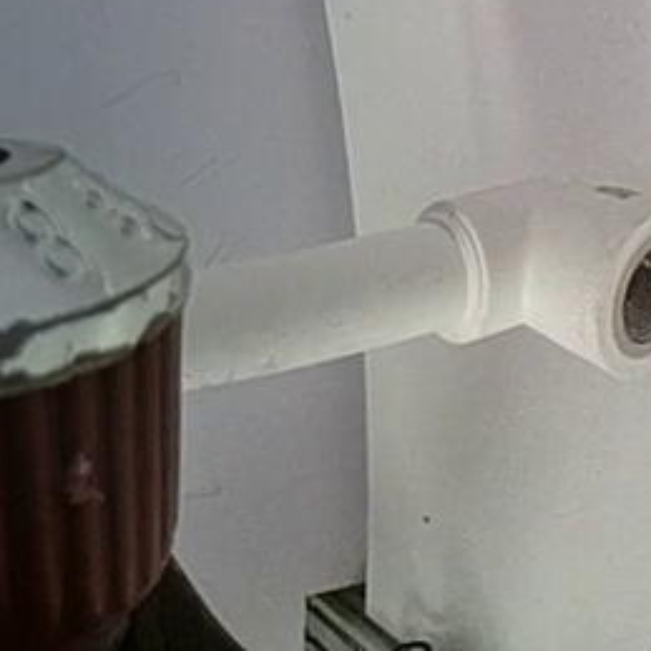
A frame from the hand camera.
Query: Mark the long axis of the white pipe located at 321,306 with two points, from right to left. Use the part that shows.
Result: 463,261 and 176,344
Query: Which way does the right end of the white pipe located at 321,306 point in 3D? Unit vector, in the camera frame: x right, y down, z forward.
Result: [0.86, -0.23, 0.46]
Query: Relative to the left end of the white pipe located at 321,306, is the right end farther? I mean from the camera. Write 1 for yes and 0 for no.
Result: 1
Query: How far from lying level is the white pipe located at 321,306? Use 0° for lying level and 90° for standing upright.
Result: 85°
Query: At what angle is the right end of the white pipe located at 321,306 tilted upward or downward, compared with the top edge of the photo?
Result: 16° up
